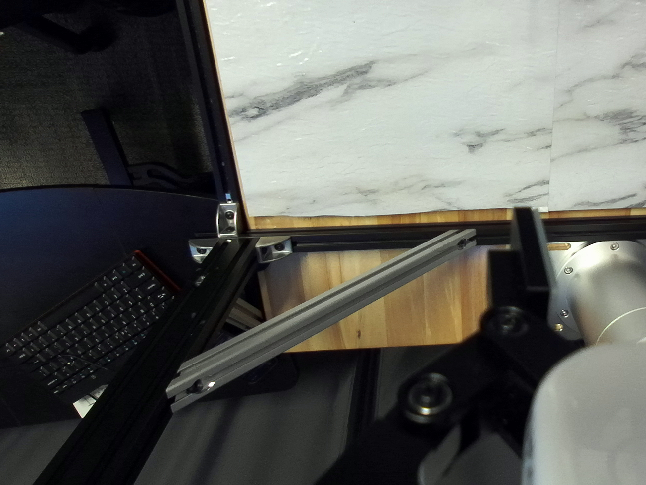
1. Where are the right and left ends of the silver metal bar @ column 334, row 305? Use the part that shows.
column 475, row 230 and column 165, row 395
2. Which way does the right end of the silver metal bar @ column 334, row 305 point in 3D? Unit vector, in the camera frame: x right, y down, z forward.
(0.83, -0.37, 0.42)
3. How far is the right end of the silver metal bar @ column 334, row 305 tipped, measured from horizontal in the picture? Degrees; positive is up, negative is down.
28
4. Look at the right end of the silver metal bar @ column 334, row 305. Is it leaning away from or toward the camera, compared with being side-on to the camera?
away from the camera
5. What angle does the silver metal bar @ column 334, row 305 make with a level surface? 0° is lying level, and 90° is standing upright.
42°
